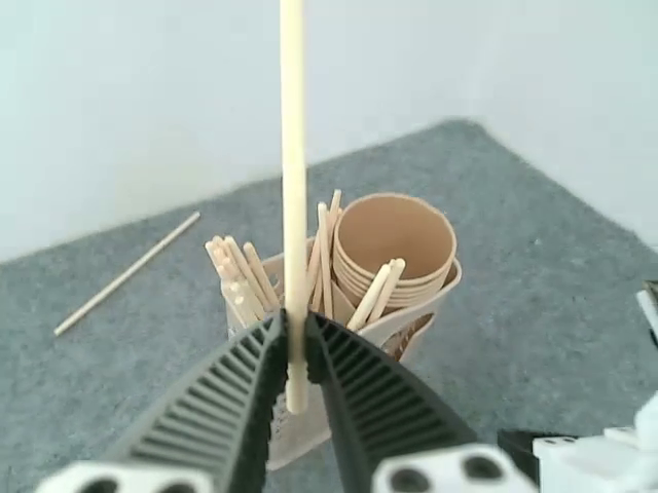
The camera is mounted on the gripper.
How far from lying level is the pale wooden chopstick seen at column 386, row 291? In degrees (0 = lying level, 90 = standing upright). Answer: 79°
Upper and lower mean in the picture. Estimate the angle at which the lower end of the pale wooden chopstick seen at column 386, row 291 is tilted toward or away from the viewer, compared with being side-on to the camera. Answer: Away by 39°
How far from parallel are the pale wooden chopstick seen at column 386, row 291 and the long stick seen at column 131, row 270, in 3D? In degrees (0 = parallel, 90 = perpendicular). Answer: 80°
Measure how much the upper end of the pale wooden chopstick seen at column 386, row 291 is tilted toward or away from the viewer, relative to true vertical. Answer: Away by 10°
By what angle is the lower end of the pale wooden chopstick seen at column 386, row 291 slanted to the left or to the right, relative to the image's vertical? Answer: Left by 25°
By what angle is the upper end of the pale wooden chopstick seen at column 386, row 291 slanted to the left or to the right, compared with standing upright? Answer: Right by 5°
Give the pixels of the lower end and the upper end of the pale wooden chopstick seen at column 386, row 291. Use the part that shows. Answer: column 371, row 324 and column 402, row 259
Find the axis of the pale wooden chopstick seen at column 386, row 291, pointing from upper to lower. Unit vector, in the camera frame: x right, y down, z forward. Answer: x=-0.26, y=0.76, z=0.59
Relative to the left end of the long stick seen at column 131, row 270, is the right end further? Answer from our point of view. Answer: Yes
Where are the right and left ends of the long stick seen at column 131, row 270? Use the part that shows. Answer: column 199, row 212 and column 55, row 334
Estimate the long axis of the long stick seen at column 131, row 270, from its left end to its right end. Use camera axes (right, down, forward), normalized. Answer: x=0.45, y=-0.59, z=0.67
